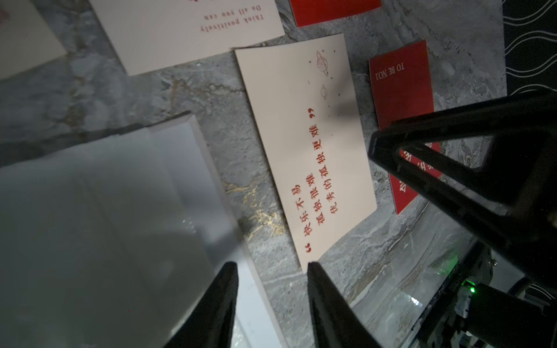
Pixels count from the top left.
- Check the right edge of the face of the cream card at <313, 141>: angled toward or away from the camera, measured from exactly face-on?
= away
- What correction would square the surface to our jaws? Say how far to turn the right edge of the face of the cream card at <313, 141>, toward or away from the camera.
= turn it toward the camera by 29 deg
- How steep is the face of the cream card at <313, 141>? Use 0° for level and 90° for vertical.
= 1 deg
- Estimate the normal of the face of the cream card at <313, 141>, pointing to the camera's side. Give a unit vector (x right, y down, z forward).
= [0.50, 0.08, -0.86]
